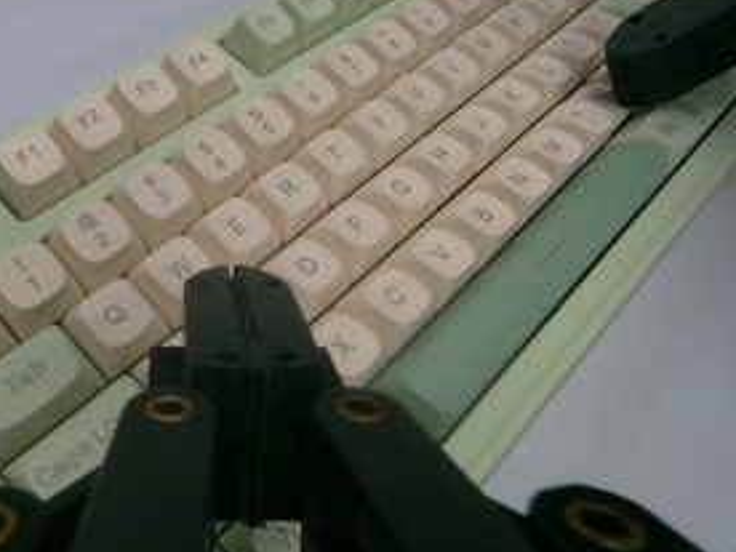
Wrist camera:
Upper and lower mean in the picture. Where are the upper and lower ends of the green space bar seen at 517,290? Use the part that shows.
651,140 and 405,415
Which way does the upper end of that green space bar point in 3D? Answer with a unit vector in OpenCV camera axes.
(0.58, -0.56, 0.59)
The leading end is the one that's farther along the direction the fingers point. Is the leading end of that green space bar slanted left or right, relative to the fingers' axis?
right
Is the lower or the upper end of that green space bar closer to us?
the lower end
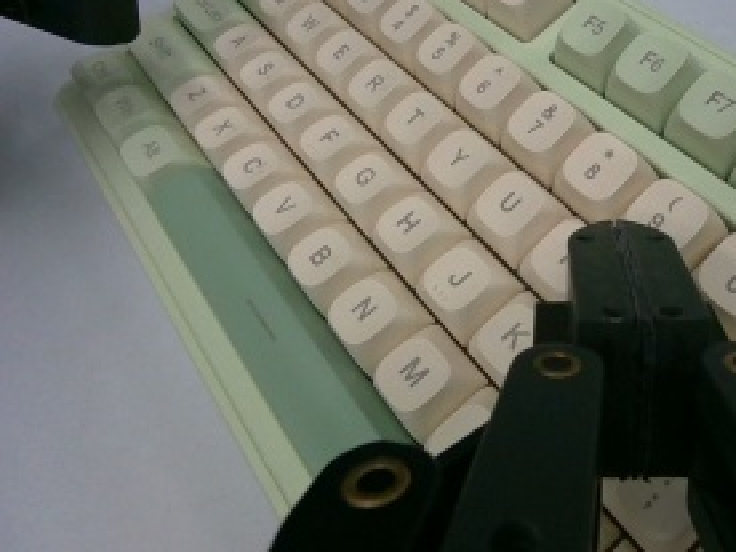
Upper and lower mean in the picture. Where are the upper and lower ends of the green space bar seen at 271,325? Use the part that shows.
171,168 and 367,471
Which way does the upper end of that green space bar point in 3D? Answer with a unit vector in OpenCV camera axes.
(-0.49, -0.63, 0.60)
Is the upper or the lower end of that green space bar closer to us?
the lower end
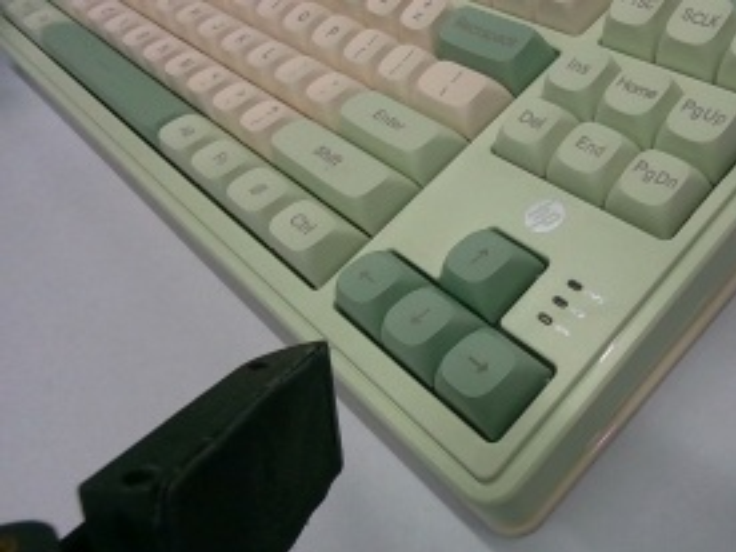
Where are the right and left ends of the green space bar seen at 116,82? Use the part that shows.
174,130 and 48,26
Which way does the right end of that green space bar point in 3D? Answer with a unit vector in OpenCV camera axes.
(0.53, 0.45, -0.71)
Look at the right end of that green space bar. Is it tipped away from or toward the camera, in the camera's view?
toward the camera
